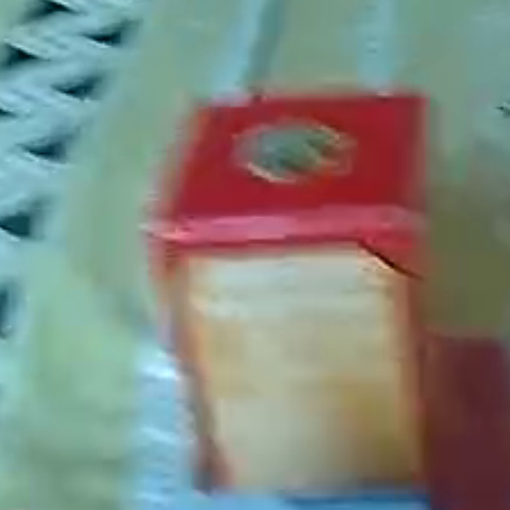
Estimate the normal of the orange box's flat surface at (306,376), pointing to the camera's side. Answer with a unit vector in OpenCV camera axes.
(-0.13, 0.54, -0.83)

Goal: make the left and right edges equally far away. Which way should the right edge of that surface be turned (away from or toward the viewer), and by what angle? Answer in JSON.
{"turn": "away", "degrees": 6}

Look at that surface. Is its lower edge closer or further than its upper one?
Further.

